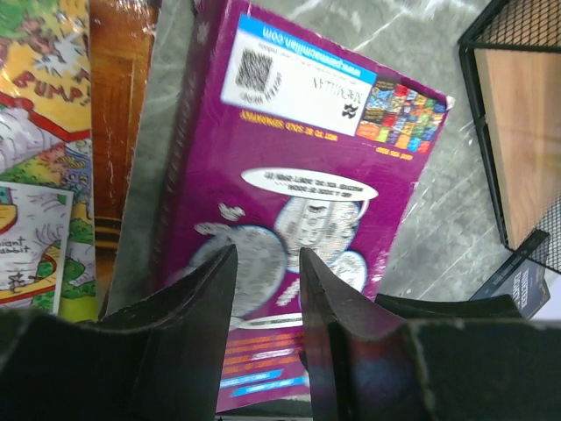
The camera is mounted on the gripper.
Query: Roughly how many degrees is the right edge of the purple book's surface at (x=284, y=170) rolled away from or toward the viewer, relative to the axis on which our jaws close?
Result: away by 28 degrees
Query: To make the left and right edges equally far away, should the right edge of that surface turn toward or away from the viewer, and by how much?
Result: turn it toward the viewer by 30 degrees
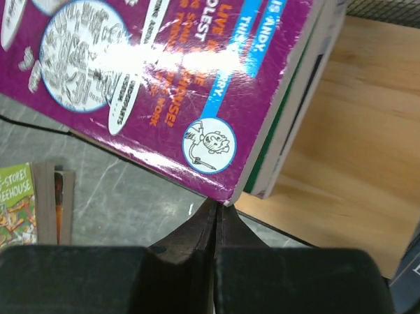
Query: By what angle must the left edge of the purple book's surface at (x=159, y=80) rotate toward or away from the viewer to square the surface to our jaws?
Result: turn it toward the viewer by 17 degrees
